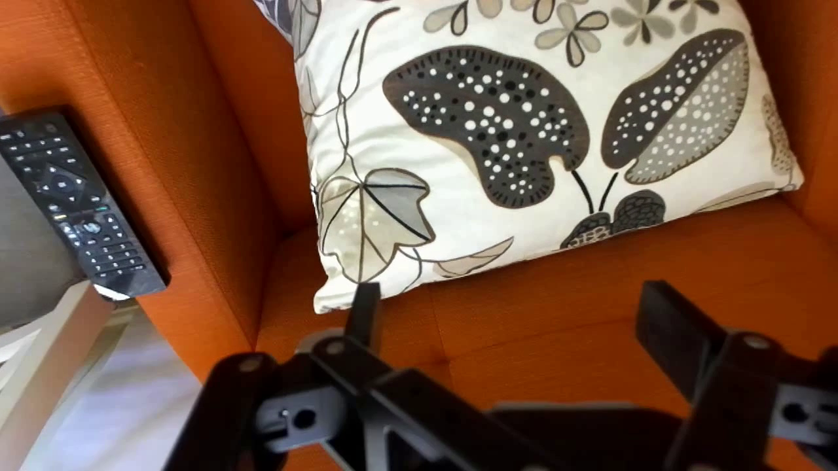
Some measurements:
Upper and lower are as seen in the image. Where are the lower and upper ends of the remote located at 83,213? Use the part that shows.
136,302 and 23,111
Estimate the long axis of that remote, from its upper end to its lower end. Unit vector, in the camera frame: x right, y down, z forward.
[0.12, 0.83, 0.55]
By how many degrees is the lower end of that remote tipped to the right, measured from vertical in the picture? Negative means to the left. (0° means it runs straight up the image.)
31
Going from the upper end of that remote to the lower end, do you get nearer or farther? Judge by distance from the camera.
Farther
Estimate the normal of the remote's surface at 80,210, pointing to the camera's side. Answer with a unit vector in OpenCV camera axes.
[0.12, 0.54, -0.83]
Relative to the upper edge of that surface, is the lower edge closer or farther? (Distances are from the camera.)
Farther
